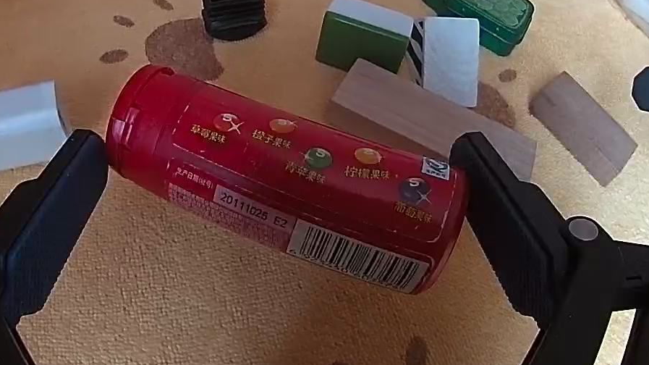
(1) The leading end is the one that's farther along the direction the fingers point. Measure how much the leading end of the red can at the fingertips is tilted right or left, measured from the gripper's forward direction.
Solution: 69 deg left
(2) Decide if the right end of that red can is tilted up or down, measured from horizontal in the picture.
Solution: Down
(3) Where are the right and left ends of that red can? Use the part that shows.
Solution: column 457, row 239 and column 114, row 104
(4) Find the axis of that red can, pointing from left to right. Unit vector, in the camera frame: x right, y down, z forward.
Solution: (0.93, 0.36, -0.05)
